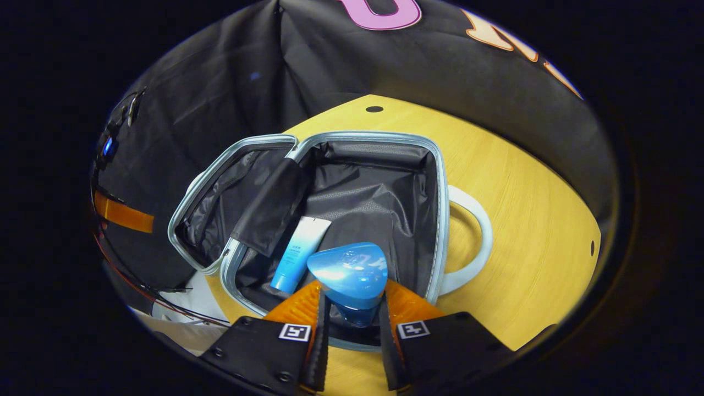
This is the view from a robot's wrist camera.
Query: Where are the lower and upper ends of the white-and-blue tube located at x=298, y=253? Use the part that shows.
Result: x=281, y=291 and x=318, y=215
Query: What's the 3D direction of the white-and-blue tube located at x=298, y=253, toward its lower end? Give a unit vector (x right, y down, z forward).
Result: x=-0.22, y=0.66, z=-0.72
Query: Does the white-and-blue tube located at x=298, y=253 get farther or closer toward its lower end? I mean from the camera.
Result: closer
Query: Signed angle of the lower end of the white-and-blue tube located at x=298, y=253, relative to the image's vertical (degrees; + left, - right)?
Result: 26
